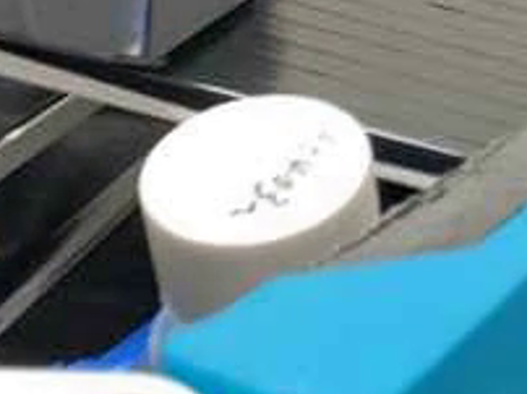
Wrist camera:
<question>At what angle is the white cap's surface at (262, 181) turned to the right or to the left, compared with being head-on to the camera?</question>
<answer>6 degrees to the left</answer>
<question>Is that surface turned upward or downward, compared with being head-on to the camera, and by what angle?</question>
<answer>49 degrees upward</answer>
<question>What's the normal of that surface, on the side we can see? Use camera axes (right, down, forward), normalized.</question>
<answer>(-0.07, -0.75, -0.66)</answer>
